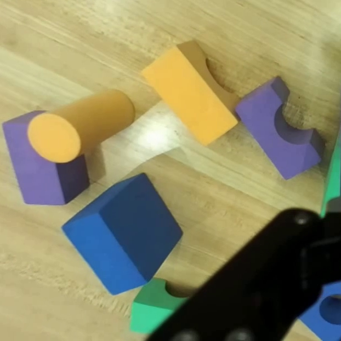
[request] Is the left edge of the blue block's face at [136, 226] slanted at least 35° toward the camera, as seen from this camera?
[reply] yes
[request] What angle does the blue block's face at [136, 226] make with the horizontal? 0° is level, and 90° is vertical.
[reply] 90°
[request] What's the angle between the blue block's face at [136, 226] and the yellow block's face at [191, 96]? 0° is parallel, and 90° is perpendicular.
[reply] 89°
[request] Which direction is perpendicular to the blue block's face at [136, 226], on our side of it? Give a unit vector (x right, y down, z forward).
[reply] (0.78, -0.34, -0.53)
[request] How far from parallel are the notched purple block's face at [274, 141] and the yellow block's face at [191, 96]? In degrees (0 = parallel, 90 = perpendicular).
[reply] 2°
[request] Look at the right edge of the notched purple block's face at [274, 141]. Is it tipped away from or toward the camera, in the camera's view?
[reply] toward the camera
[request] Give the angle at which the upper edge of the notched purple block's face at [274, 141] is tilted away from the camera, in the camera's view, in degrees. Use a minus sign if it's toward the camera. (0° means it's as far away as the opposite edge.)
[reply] -20
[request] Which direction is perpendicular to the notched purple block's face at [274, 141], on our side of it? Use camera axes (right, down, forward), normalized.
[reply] (-0.40, 0.40, -0.83)
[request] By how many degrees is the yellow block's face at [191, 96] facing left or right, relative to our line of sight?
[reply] left by 22°
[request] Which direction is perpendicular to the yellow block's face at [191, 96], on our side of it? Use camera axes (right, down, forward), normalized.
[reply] (-0.39, 0.37, -0.84)
